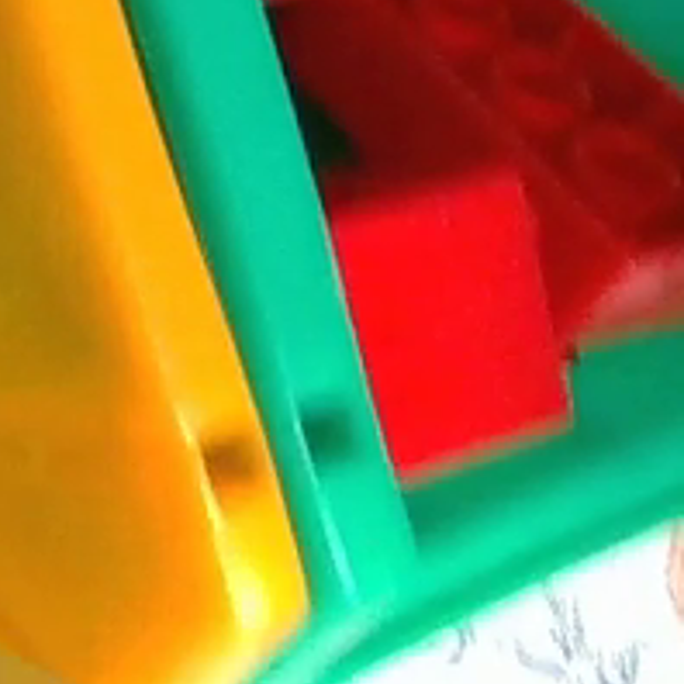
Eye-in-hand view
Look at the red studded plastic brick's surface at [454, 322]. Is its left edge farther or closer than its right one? Closer.
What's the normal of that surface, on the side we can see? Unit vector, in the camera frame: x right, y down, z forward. (0.67, 0.07, -0.74)
